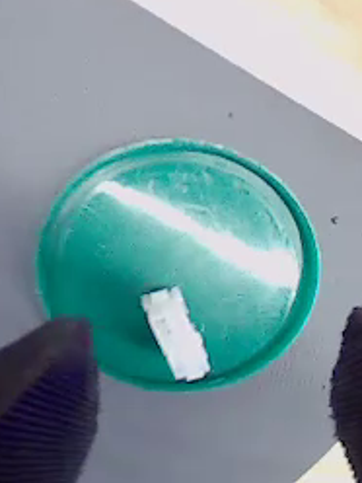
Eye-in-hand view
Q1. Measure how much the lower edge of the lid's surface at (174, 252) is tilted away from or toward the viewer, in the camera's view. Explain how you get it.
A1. Normal (right, down, forward): x=0.08, y=0.14, z=-0.99
Result: Away by 9°

